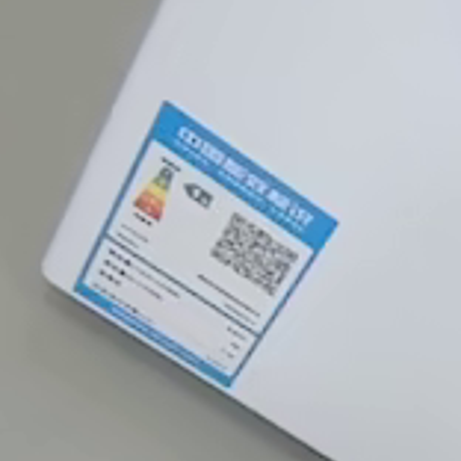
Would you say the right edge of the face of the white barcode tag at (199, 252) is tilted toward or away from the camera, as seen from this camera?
toward

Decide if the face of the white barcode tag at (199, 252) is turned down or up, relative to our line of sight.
down

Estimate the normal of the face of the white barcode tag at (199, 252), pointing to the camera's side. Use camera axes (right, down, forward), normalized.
[-0.49, 0.54, -0.69]

